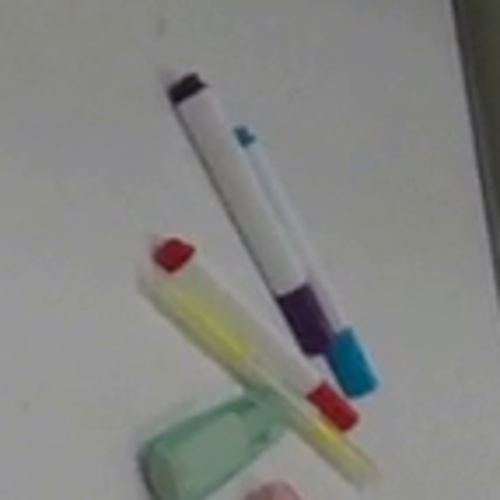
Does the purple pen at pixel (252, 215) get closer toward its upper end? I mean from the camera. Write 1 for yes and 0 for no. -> 1
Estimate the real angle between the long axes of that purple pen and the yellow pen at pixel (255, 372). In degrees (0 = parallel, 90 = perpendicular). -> 24 degrees
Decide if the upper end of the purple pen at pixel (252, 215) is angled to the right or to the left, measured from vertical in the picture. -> To the left
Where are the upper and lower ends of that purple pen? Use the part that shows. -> (177, 70) and (325, 357)
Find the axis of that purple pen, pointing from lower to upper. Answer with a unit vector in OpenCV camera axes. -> [-0.46, -0.84, -0.28]
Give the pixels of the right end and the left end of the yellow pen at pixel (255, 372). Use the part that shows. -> (371, 482) and (141, 265)
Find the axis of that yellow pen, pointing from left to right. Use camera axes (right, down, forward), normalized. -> [0.57, 0.58, 0.58]
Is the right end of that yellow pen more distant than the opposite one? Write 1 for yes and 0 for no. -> 1
